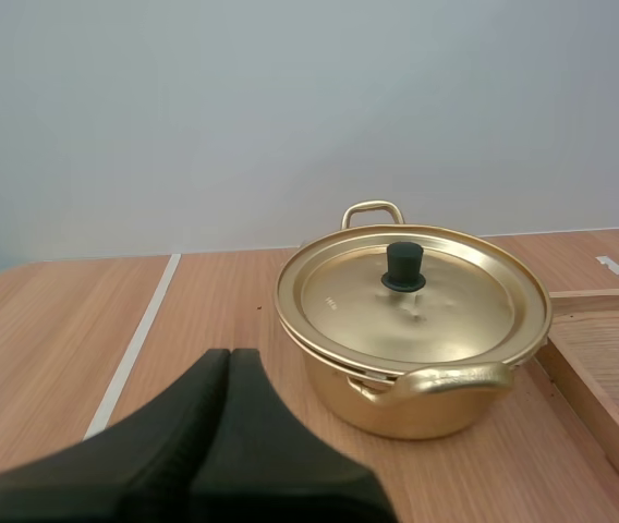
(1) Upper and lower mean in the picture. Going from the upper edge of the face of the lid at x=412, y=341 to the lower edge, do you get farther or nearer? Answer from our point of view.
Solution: nearer
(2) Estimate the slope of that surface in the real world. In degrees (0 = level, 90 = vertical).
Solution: 1 degree
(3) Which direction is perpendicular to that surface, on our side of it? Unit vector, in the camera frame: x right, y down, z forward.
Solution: [-0.06, -0.86, -0.51]
